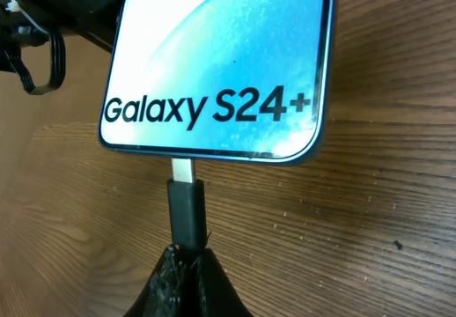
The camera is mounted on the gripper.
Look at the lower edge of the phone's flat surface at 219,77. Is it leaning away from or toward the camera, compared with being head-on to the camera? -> toward the camera
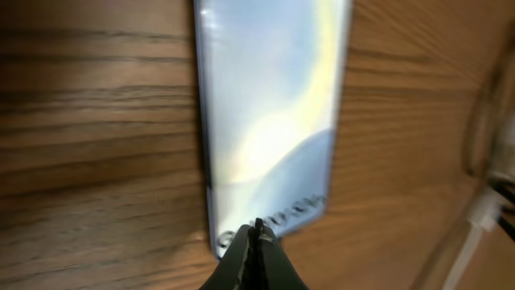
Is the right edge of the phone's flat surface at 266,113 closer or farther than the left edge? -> farther
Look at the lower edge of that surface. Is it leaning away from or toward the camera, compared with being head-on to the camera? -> away from the camera
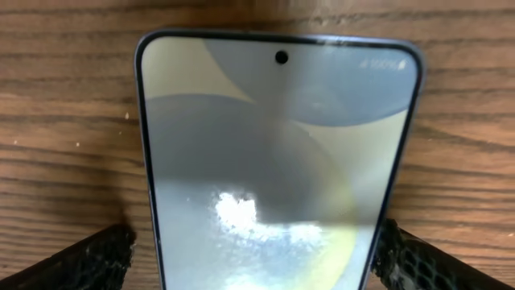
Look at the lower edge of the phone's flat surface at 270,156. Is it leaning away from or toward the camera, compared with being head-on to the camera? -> away from the camera
